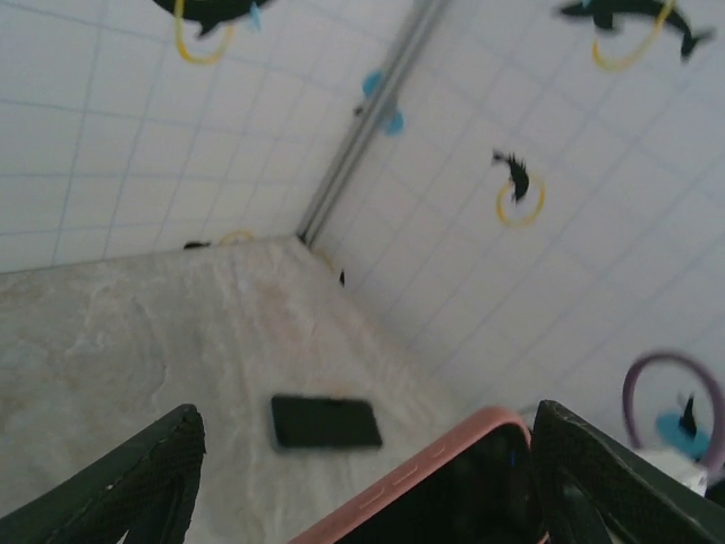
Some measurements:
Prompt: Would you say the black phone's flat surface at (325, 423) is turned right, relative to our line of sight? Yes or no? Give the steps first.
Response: Normal (right, down, forward): [0.49, -0.71, -0.51]
Result: yes

